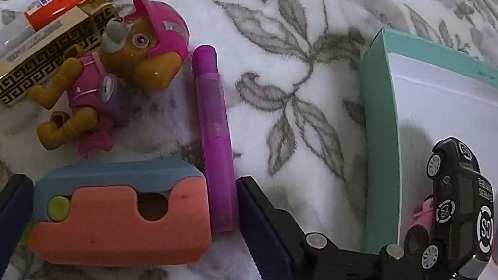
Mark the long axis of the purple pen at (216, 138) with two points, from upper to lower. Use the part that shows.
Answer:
(202, 45) and (225, 231)
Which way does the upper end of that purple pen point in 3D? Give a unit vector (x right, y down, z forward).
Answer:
[-0.16, -0.93, 0.32]
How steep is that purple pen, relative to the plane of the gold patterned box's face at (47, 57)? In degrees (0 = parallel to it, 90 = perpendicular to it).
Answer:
53 deg
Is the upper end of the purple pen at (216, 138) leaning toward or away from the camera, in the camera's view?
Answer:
away
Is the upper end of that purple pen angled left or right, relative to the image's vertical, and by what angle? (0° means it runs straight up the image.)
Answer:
7 deg left
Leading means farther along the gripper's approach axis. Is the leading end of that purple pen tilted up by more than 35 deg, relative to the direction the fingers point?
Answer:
yep
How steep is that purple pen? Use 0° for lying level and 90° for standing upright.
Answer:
1 deg
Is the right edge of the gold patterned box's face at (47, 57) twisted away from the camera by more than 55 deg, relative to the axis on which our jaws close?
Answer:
nope
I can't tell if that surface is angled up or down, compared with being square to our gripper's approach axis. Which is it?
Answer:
down
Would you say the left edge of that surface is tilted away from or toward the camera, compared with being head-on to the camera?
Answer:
toward
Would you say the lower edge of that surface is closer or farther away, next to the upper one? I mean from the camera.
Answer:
farther away
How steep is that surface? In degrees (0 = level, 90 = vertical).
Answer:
80 deg
